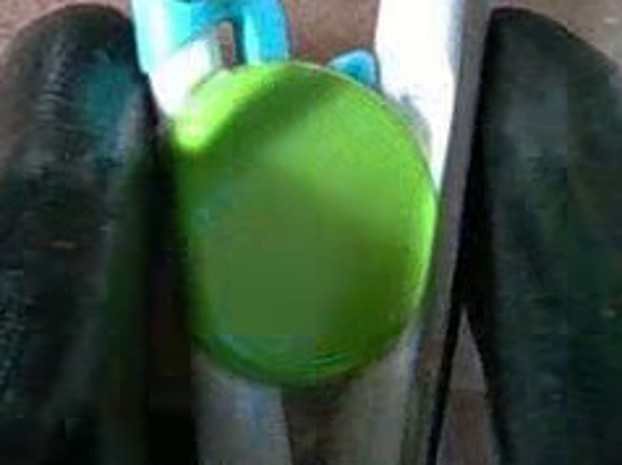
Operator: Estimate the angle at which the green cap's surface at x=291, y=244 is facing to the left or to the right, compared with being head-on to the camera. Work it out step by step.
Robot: Normal (right, down, forward): x=0.10, y=0.03, z=-0.99
Result: Right by 5 degrees
